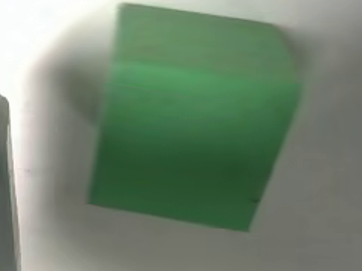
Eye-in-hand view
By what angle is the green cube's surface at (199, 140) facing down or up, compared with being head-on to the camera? 27° down.
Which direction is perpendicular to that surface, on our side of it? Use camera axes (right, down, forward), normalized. (0.06, 0.45, -0.89)
